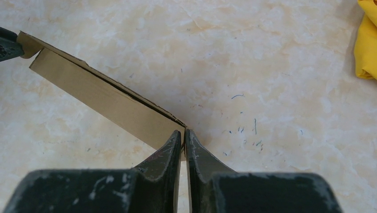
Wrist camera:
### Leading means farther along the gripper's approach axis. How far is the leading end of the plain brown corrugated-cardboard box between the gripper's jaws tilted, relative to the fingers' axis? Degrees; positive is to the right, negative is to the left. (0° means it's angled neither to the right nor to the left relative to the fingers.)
-59

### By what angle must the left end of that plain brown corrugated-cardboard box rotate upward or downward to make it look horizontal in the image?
turn it down by 31 degrees

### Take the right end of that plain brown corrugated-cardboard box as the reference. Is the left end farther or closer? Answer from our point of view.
farther

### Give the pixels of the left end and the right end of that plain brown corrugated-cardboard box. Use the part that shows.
(13, 40) and (182, 142)

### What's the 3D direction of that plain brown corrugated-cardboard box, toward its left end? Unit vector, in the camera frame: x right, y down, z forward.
(-0.85, -0.46, 0.25)

